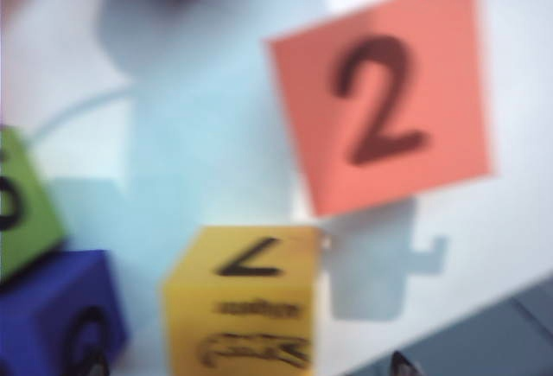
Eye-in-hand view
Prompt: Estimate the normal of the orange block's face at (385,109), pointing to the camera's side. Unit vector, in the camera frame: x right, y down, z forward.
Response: x=-0.09, y=0.29, z=-0.95

